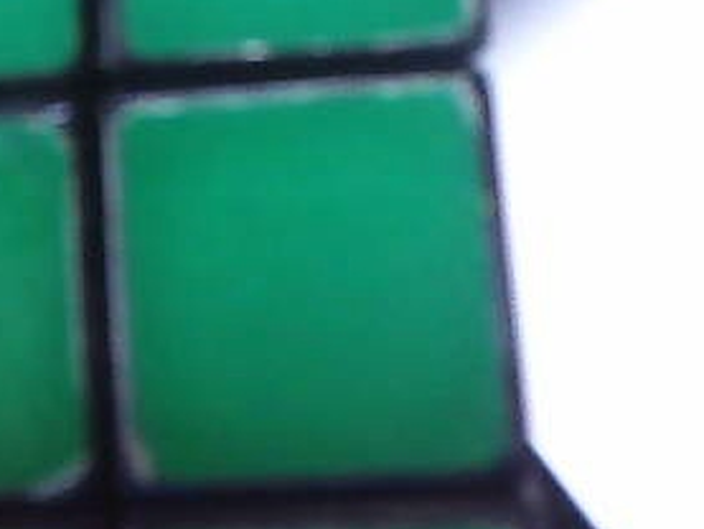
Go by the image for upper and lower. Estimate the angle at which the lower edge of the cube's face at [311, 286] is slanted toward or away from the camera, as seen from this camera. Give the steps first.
Normal (right, down, forward): x=0.04, y=0.13, z=-0.99
Result: 8° away
